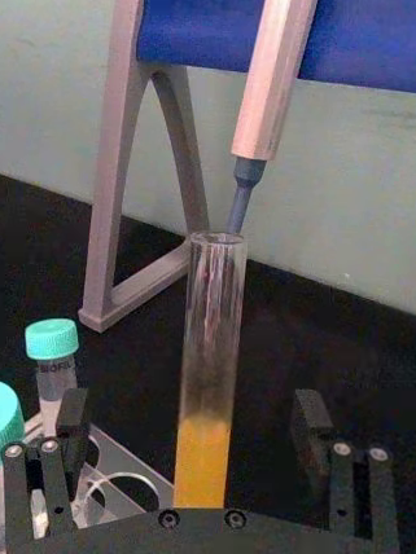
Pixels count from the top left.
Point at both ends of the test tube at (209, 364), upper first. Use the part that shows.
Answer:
(223, 233) and (193, 509)
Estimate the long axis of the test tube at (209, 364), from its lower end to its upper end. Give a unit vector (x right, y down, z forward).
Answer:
[0.10, -0.94, -0.32]
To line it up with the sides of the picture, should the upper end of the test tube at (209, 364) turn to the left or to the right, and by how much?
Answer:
turn it left by 6°
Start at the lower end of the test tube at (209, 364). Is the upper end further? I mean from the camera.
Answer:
no
